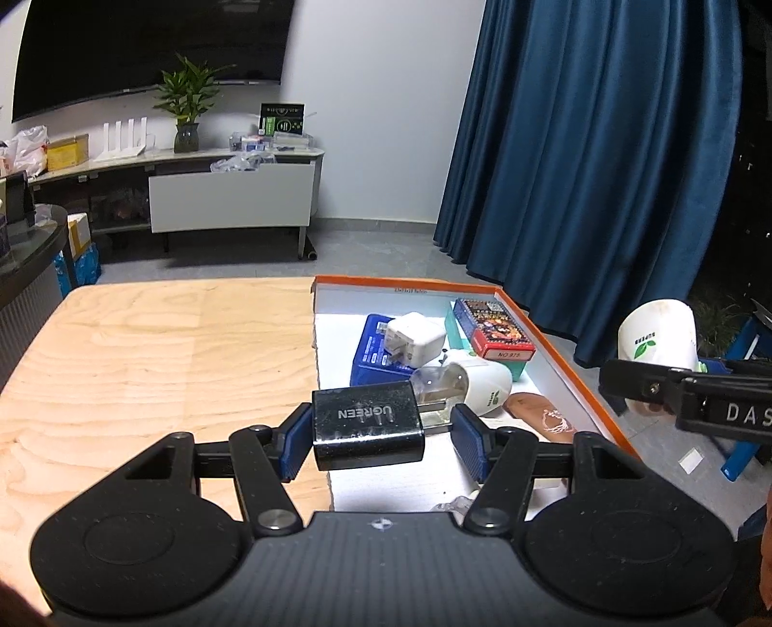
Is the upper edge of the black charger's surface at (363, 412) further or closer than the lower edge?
Further
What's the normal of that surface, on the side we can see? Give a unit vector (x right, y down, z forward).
(0.01, -0.81, -0.58)
